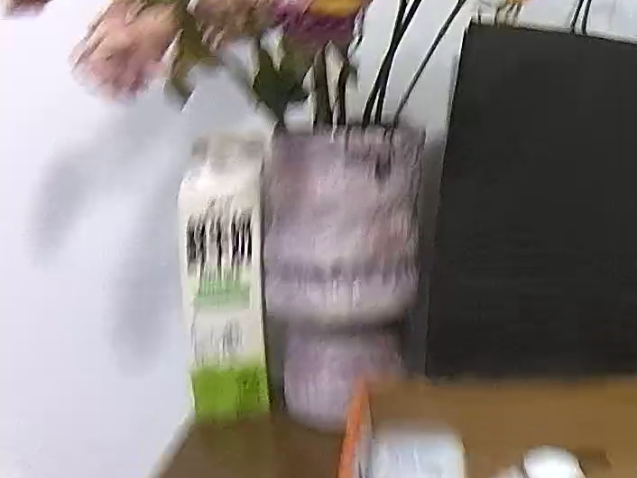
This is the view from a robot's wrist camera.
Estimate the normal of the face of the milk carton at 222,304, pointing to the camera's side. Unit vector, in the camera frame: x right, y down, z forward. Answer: [-0.02, 0.20, -0.98]
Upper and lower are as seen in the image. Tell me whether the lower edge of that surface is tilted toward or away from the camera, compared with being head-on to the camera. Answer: away
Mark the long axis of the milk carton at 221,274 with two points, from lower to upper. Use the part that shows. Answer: 238,416 and 220,130
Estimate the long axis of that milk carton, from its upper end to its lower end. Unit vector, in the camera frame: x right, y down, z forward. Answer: [0.05, 0.98, 0.17]
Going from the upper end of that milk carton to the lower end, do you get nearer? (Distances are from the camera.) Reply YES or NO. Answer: NO
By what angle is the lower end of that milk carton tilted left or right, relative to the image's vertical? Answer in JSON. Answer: {"direction": "right", "degrees": 4}
